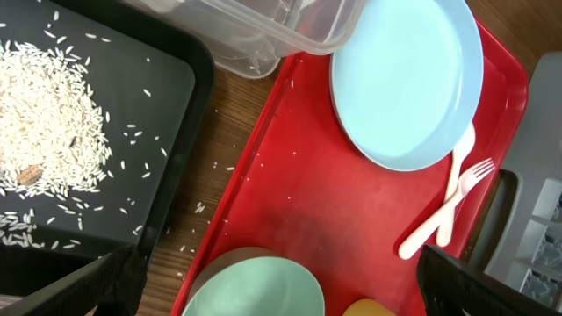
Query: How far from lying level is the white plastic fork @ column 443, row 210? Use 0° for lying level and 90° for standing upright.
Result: 0 degrees
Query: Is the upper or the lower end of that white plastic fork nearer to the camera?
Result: the lower end
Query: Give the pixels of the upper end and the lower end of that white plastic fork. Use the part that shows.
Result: column 490, row 158 and column 400, row 257
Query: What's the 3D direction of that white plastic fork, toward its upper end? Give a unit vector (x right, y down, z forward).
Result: [0.73, -0.67, 0.17]
